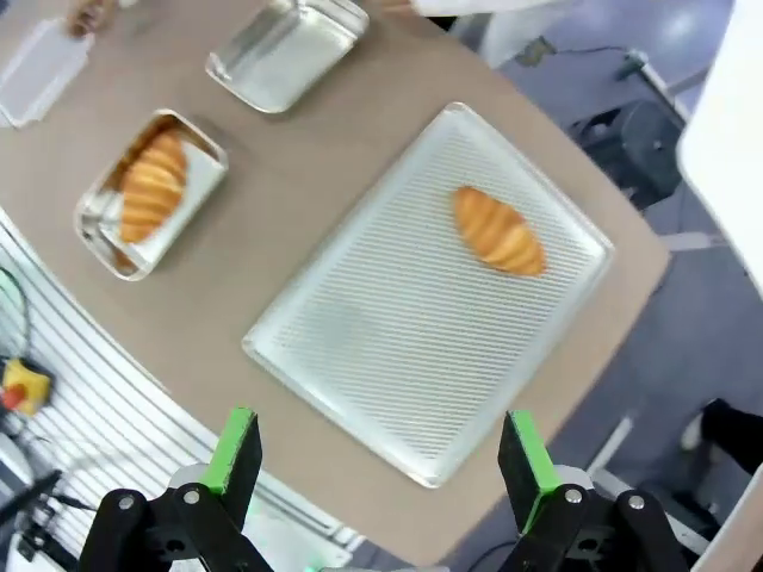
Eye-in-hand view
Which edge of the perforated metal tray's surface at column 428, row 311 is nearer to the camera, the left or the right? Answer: left
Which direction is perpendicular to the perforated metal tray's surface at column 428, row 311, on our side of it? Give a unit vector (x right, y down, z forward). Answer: [0.11, 0.00, -0.99]
